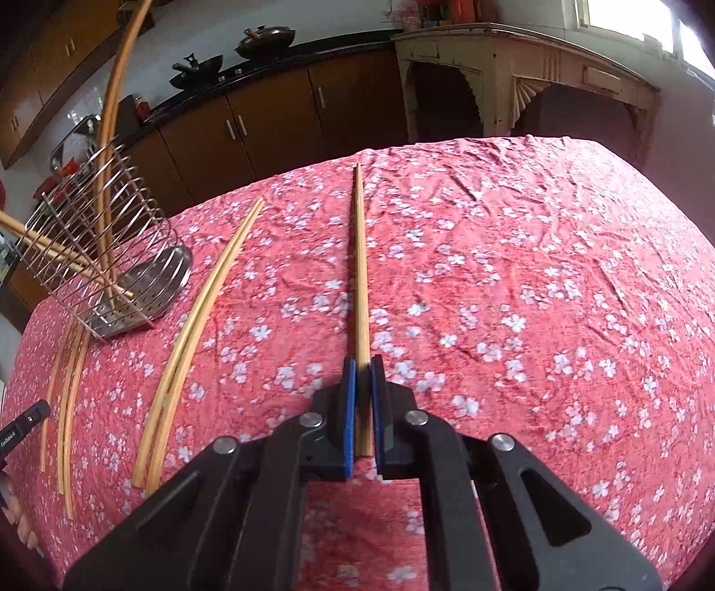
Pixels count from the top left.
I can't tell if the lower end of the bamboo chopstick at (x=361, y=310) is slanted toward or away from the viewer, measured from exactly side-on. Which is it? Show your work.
Ends: lower (x=364, y=456); upper (x=359, y=163)
Axis, upper to lower (right, down, forward): (0.00, 0.76, -0.65)
Result: Toward the viewer.

